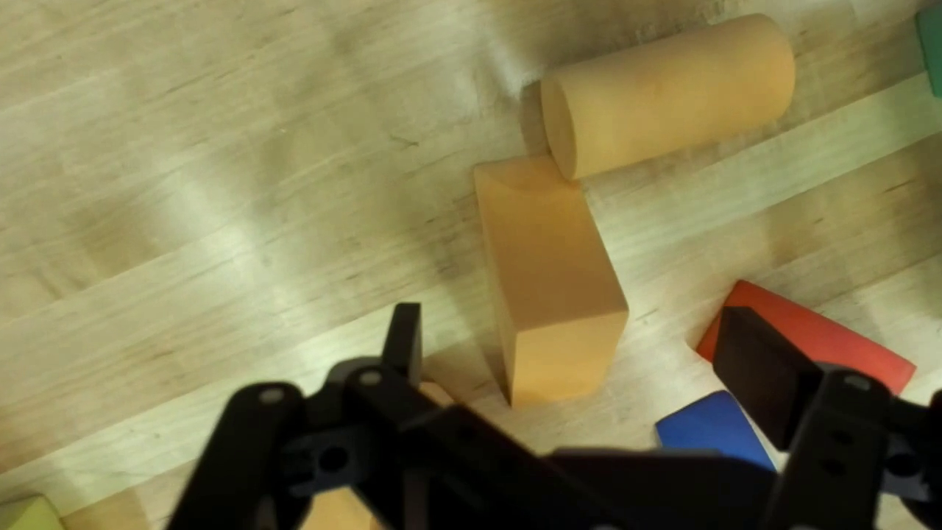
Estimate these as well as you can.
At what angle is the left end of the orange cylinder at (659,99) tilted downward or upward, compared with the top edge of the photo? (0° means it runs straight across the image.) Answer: down by 19°
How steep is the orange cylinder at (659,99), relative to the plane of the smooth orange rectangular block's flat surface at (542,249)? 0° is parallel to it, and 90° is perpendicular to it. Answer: 6°
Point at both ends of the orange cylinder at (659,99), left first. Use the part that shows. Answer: (547,138) and (793,54)
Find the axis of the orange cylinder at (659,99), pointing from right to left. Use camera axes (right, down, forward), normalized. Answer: [-0.94, 0.33, -0.04]
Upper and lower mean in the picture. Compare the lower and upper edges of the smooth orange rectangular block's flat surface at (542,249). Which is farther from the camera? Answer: upper
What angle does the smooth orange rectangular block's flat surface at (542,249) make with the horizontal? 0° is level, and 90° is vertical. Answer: 42°
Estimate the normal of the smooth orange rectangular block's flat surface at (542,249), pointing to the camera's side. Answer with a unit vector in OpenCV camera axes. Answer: [-0.03, -0.50, -0.87]
